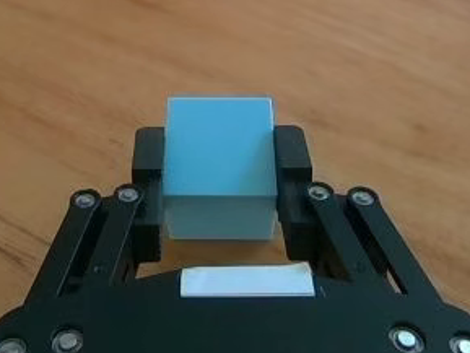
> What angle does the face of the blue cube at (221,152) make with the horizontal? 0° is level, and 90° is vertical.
2 degrees
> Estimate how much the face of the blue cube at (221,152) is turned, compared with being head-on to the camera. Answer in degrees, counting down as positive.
-30
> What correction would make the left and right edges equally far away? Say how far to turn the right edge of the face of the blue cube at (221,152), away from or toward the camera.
Turn it away from the camera by 2 degrees
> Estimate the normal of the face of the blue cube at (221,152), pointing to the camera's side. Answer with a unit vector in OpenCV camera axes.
[-0.01, -0.47, -0.88]
